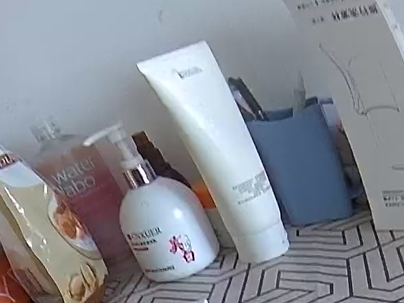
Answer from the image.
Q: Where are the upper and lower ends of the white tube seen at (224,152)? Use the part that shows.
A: (170,50) and (268,259)
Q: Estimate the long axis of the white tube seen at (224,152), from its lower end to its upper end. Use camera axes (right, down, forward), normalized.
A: x=-0.38, y=-0.92, z=-0.09
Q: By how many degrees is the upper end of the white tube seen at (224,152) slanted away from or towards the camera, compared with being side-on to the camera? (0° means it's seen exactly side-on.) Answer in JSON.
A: {"direction": "towards", "degrees": 6}
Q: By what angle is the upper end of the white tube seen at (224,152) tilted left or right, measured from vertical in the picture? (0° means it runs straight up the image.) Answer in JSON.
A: {"direction": "left", "degrees": 25}
